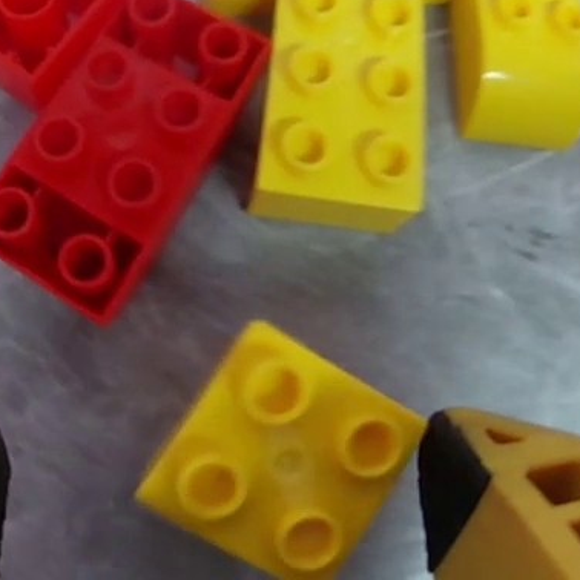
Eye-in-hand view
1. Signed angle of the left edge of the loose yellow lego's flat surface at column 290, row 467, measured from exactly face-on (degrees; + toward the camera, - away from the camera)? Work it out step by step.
Normal (right, down, forward): (0.18, -0.11, -0.98)
Result: 11
